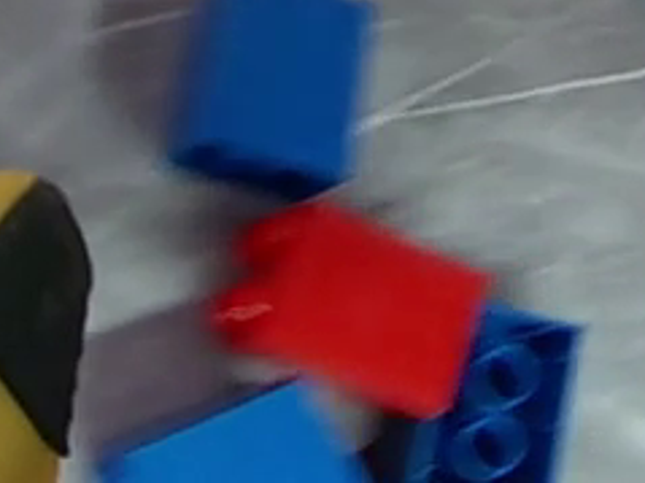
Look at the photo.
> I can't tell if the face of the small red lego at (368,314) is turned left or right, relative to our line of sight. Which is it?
Right
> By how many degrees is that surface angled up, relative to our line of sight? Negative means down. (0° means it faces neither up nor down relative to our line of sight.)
4
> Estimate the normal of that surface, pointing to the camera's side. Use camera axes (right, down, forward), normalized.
x=0.34, y=-0.11, z=-0.93
